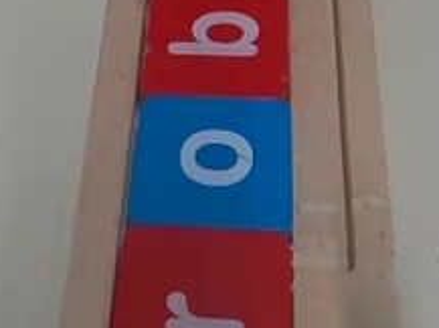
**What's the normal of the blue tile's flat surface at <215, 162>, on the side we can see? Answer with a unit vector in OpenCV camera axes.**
x=0.02, y=-0.56, z=-0.83

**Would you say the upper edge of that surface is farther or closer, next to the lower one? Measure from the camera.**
farther

